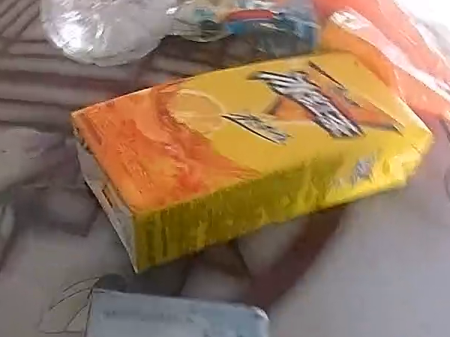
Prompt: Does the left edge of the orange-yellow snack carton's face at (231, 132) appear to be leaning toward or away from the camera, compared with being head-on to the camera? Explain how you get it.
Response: Normal (right, down, forward): x=0.13, y=-0.64, z=-0.76
Result: toward

